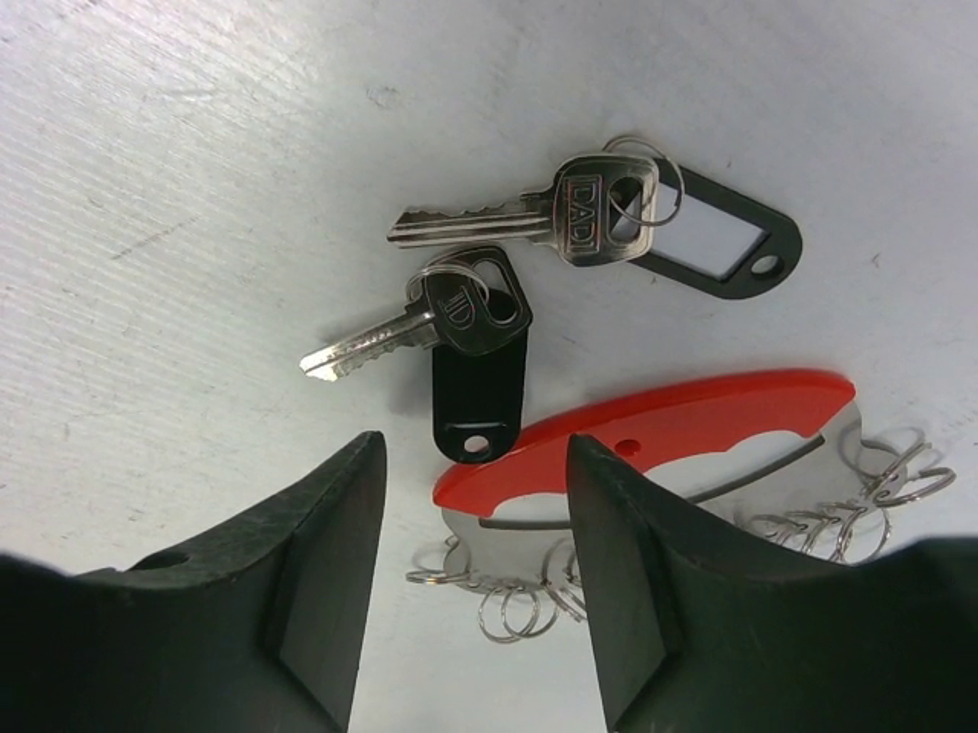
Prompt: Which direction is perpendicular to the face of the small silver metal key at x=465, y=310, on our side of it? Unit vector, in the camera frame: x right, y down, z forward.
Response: (0.09, 0.50, -0.86)

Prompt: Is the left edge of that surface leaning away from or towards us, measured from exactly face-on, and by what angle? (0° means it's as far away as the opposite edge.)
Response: 3° towards us

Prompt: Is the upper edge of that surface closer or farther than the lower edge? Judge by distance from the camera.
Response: closer

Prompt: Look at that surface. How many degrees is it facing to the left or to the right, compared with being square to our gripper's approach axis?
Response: 5° to the right

